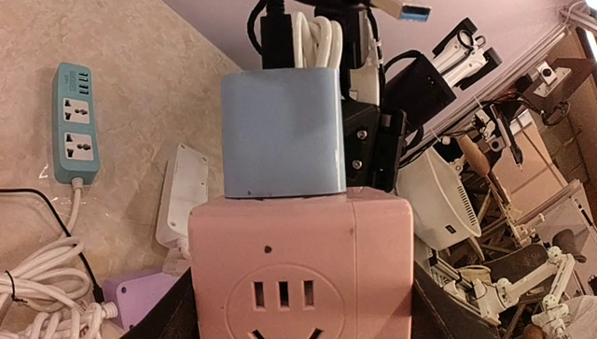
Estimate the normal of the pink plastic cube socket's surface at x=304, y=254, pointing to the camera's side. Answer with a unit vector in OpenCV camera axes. (0.02, 0.00, -1.00)
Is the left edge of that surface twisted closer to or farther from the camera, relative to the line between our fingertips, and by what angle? 2° closer.
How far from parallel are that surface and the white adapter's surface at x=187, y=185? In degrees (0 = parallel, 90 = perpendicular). 60°.
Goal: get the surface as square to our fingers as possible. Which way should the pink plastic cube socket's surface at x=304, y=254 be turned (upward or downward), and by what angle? Turn it 35° down.
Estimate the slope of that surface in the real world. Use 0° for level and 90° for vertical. 58°.
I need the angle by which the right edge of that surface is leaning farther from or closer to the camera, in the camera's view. 2° farther.
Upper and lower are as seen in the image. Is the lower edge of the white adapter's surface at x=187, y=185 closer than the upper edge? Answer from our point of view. Yes.
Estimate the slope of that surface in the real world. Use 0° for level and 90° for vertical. 2°.
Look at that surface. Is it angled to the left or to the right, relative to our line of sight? Right.
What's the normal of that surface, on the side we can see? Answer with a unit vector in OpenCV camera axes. (0.68, -0.54, -0.49)
